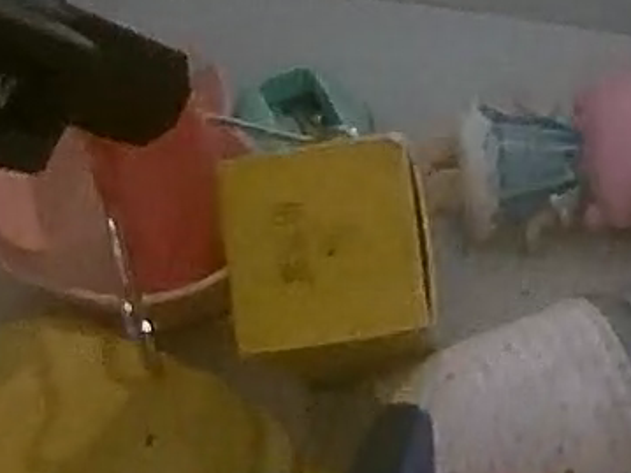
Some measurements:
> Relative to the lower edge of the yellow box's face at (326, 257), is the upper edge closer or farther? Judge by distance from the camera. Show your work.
Normal (right, down, forward): [-0.16, -0.17, -0.97]
Result: farther
